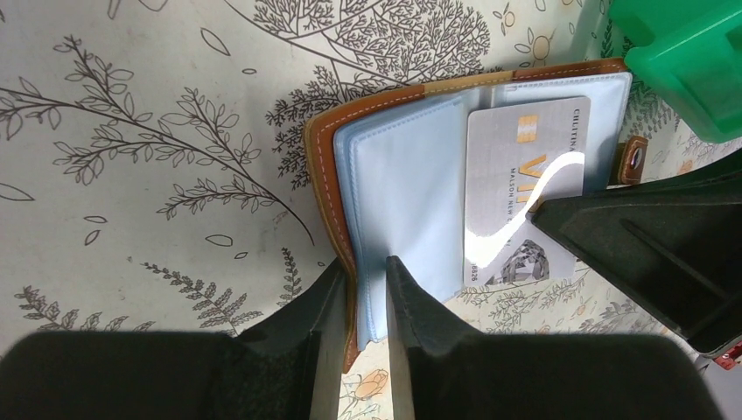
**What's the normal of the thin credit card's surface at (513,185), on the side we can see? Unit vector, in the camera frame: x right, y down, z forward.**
(0.21, 0.41, -0.89)

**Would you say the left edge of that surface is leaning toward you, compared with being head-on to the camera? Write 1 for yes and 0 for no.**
1

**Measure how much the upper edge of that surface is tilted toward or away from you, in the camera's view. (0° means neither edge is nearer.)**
24 degrees toward

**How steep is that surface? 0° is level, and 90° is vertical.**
18 degrees

